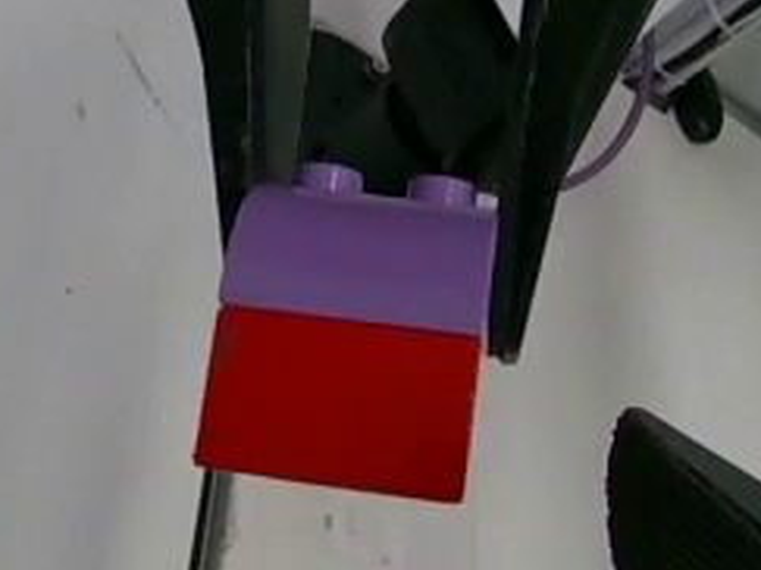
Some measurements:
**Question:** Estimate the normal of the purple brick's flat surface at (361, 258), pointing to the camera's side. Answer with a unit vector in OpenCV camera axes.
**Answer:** (0.00, -0.63, -0.78)

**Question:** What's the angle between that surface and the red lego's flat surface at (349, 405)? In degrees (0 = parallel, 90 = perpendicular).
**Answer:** 33°

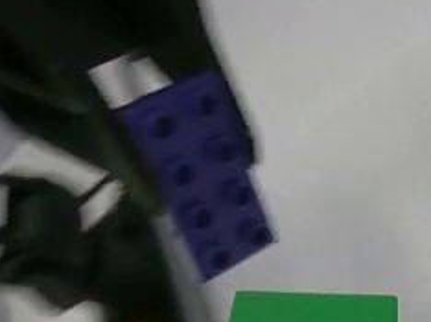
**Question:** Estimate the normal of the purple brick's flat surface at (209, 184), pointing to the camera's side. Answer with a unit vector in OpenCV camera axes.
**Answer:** (0.35, 0.15, -0.92)

